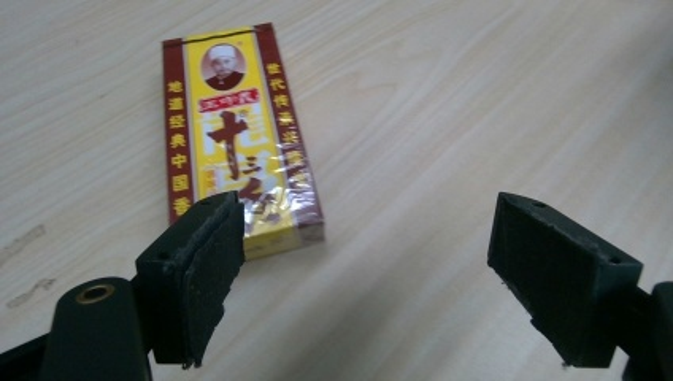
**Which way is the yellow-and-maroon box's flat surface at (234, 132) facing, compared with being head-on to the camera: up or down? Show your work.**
Normal (right, down, forward): [0.00, -0.46, -0.89]
Result: Up

